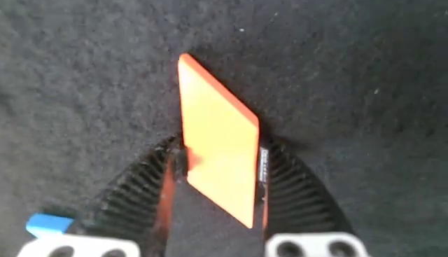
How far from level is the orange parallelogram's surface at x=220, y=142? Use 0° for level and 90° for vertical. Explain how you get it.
Normal (right, down, forward): (-0.17, 0.57, -0.81)
Up: (-0.06, 0.58, -0.82)
Result: 7 degrees.
